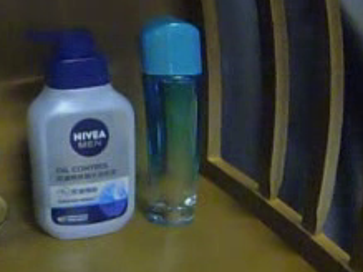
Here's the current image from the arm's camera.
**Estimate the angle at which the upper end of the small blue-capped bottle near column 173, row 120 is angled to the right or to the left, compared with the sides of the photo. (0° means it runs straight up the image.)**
right by 1 degree

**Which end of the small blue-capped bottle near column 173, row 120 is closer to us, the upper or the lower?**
upper

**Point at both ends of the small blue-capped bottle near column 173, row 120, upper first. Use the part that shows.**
column 168, row 17 and column 166, row 224

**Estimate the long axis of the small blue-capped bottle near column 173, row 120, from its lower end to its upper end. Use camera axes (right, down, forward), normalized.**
(0.06, -0.93, -0.37)

